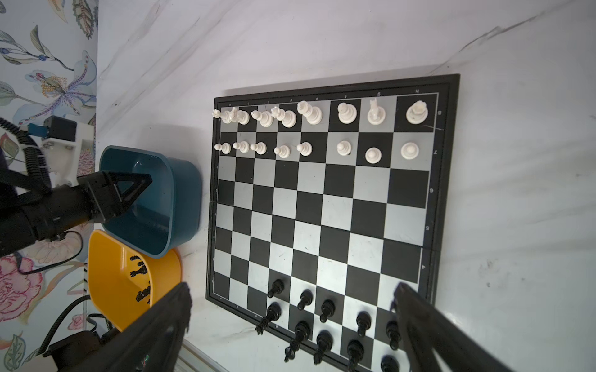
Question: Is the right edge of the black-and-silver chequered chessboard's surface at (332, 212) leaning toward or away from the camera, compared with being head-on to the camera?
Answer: Toward the camera.

